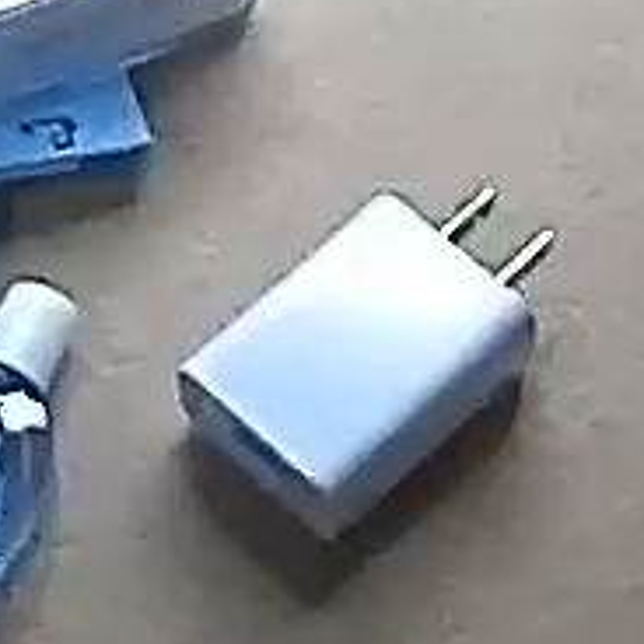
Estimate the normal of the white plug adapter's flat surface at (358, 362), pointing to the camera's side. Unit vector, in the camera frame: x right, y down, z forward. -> x=0.00, y=-0.43, z=-0.90
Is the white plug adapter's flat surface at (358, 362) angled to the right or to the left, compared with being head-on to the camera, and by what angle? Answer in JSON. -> {"direction": "right", "degrees": 1}
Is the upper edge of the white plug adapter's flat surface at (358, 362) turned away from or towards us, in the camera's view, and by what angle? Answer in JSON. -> {"direction": "away", "degrees": 25}
